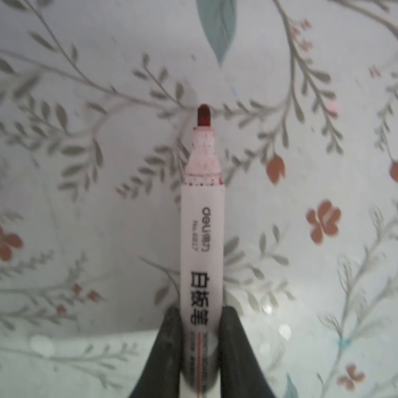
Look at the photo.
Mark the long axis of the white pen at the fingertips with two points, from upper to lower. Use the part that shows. (204, 104) and (199, 396)
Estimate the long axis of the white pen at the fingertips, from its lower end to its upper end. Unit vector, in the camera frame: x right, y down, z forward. (0.01, -0.99, -0.10)
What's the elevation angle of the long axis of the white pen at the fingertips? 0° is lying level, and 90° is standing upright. 7 deg
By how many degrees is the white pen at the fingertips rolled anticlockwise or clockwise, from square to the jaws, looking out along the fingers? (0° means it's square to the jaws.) clockwise by 1 deg
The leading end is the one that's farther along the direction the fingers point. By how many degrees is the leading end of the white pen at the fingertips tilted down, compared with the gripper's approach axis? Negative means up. -66
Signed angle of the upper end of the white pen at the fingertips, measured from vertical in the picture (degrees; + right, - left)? 1
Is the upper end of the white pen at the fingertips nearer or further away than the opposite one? nearer
